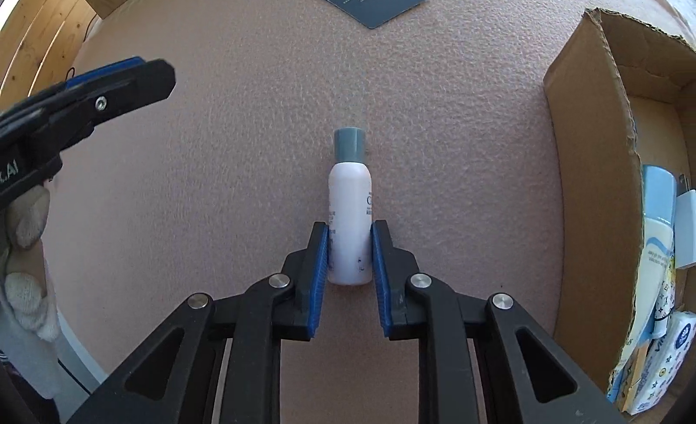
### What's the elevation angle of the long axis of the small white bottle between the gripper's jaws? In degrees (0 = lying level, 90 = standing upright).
1 deg

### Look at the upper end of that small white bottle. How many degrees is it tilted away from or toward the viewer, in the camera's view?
away from the viewer by 6 deg

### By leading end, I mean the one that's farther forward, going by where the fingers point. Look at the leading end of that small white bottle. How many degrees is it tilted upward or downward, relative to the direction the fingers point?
upward by 60 deg

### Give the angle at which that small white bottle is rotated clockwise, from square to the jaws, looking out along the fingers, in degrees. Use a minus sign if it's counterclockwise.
-1

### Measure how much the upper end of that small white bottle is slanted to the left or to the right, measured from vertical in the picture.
to the left by 1 deg

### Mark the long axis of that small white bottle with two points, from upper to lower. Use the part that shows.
column 350, row 127 and column 352, row 285

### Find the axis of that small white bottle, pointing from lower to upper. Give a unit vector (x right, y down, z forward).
x=-0.01, y=-1.00, z=0.08

